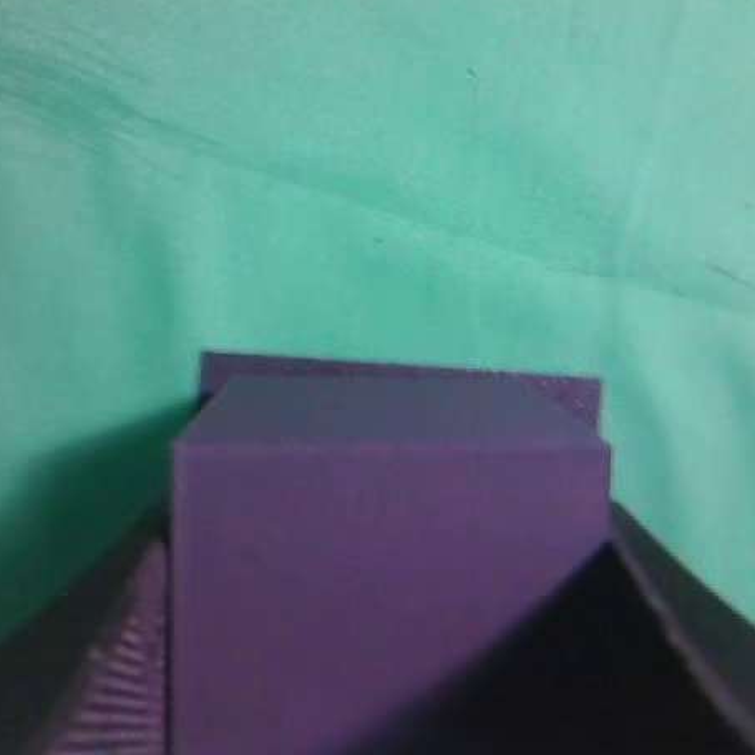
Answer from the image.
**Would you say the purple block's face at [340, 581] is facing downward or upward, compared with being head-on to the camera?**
Down.

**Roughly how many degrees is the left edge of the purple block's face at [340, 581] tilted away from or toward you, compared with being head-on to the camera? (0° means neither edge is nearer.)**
Toward by 4°.

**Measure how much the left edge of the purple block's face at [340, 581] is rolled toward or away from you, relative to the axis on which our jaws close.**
Toward by 5°.

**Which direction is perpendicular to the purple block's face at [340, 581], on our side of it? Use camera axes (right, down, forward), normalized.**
(0.11, 0.12, -0.99)

